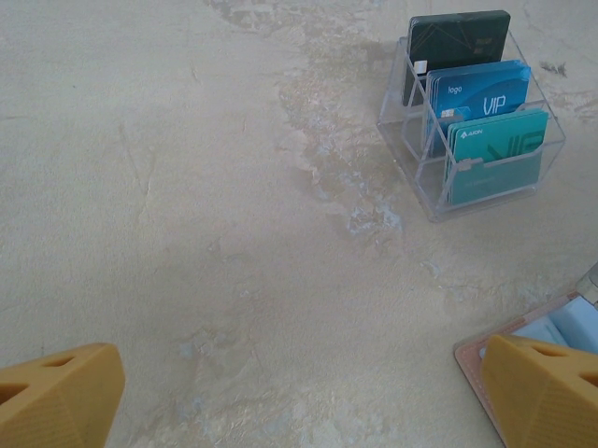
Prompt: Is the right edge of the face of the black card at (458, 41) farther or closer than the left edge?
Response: farther

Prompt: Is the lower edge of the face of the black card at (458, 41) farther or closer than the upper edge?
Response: farther

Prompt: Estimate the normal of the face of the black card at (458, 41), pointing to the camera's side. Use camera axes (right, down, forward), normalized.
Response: x=0.37, y=0.47, z=-0.80

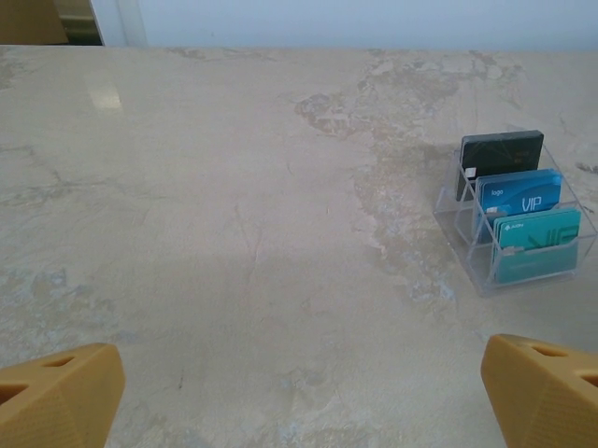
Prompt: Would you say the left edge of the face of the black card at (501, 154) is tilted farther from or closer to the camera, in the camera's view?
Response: closer to the camera

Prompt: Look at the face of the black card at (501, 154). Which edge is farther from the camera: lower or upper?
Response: the lower edge

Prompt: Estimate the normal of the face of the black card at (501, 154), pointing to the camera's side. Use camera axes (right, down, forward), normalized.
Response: x=0.26, y=0.35, z=-0.90

